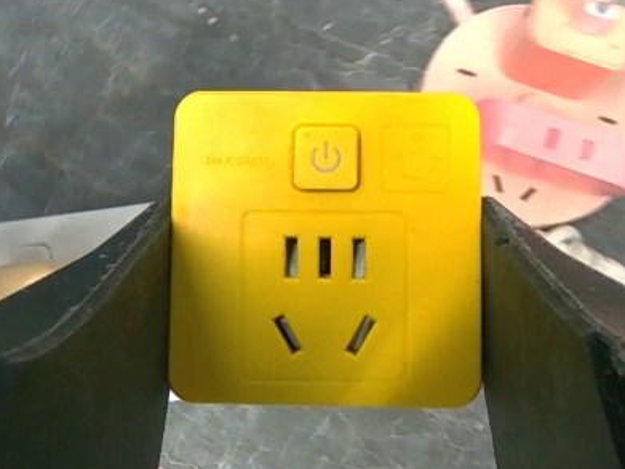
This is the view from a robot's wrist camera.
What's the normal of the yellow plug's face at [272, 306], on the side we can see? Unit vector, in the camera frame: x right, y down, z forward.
x=-0.05, y=0.16, z=-0.99
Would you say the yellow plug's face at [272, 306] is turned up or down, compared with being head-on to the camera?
down
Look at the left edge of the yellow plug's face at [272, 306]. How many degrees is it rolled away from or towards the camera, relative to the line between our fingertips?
away from the camera by 1°
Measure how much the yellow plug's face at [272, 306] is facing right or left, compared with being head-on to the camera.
left by 6°
